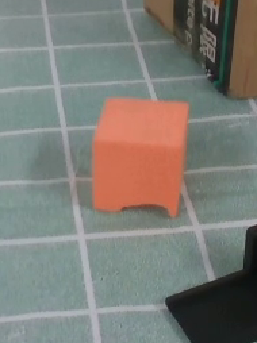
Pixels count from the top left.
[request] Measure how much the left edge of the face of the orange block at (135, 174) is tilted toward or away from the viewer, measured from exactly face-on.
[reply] 6° away from the viewer
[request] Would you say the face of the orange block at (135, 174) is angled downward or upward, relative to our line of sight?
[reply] downward
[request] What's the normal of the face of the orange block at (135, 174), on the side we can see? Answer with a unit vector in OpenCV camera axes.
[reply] (-0.09, 0.58, -0.81)
